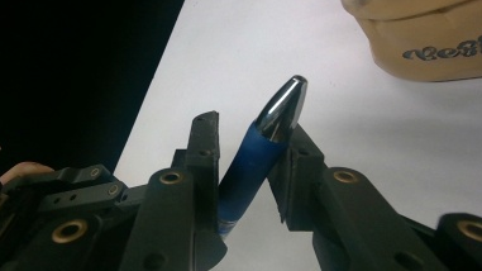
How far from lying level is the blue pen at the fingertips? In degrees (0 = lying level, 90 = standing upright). 11 deg.
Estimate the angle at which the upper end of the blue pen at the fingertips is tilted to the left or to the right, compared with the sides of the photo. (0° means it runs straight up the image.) Right by 29 deg.
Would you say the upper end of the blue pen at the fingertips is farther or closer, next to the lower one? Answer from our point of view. Closer.
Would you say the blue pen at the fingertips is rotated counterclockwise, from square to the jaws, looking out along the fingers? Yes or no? No.
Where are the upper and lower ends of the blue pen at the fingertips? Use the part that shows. (302, 76) and (215, 233)
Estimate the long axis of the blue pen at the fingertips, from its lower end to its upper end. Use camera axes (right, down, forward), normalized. [0.43, -0.83, -0.37]
